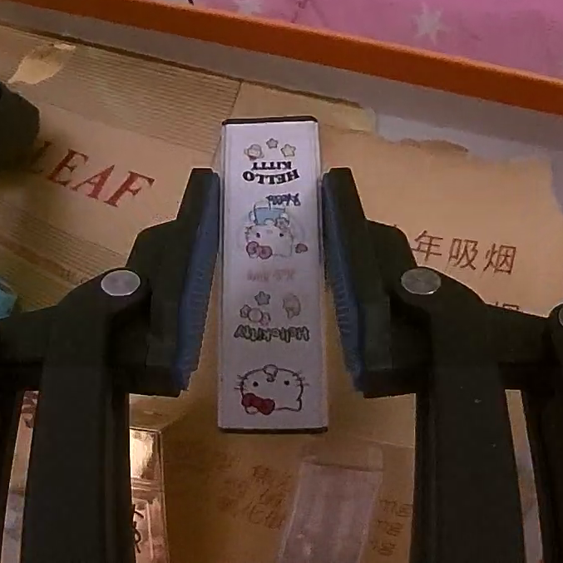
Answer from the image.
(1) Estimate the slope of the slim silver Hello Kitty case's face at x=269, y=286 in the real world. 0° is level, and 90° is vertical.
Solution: 3 degrees
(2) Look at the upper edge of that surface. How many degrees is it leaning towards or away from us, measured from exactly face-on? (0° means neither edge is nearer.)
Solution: away from us by 5 degrees
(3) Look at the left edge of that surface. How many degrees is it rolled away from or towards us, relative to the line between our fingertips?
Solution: away from us by 7 degrees
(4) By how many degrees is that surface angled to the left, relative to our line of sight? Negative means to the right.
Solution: 8
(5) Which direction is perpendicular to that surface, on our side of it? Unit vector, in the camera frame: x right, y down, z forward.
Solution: x=-0.11, y=-0.09, z=-0.99
